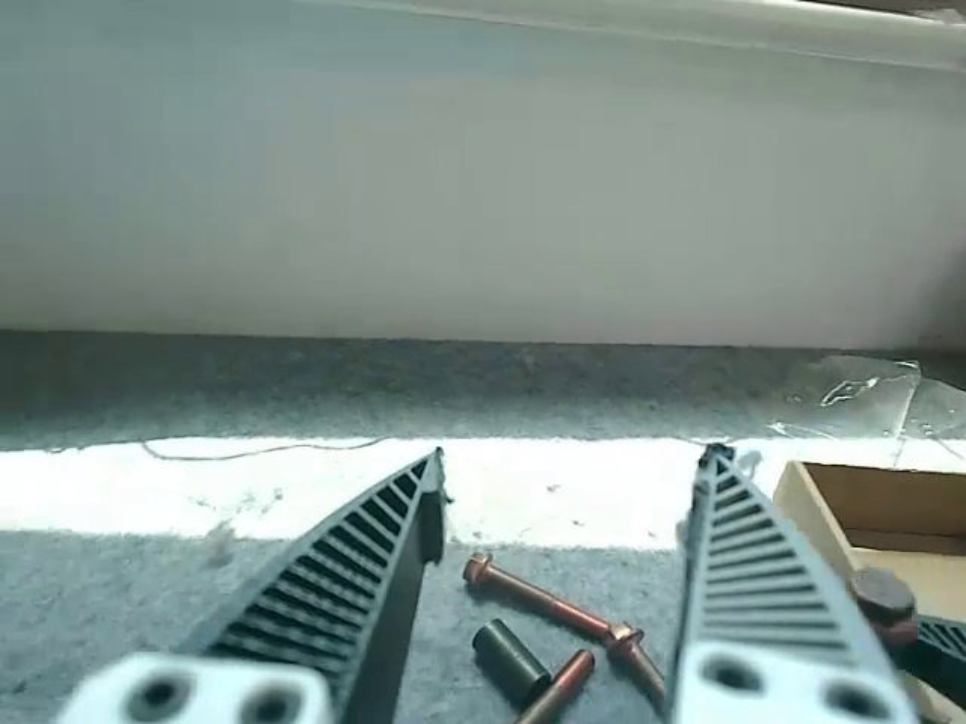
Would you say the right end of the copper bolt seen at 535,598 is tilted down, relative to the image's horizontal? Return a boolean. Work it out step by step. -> Ends: right 608,633; left 466,564
Result: true
